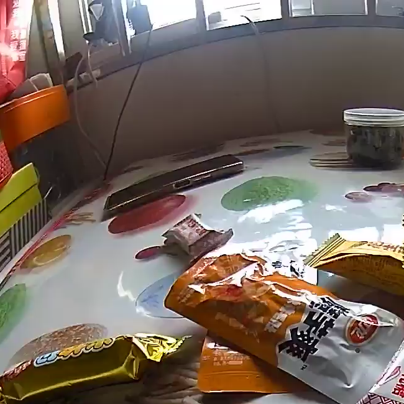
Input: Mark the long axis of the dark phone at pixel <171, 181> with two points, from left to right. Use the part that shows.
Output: <102, 208> and <242, 161>
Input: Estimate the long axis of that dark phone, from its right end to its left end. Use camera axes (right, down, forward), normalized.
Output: (-0.96, 0.28, -0.05)
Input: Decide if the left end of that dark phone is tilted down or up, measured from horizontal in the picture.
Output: Down
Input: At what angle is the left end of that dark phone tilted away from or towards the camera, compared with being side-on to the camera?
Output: 0 deg
